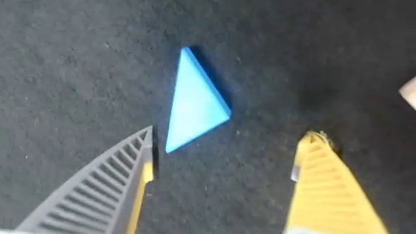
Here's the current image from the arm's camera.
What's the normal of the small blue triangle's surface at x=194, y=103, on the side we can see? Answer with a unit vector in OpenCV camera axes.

(-0.21, 0.38, -0.90)

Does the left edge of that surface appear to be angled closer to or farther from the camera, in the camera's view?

farther

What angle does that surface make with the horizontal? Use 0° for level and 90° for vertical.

4 deg

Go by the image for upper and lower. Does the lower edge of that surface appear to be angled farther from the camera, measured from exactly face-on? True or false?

true

